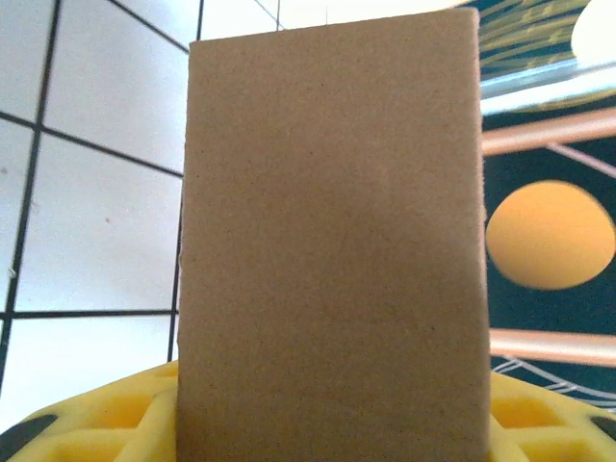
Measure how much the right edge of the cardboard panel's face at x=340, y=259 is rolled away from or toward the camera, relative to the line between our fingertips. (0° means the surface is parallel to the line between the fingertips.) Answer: Toward the camera by 8°.
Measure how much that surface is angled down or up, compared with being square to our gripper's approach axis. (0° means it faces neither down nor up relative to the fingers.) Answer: Up by 29°.
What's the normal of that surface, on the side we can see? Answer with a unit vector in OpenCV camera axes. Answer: (-0.14, -0.04, -0.99)
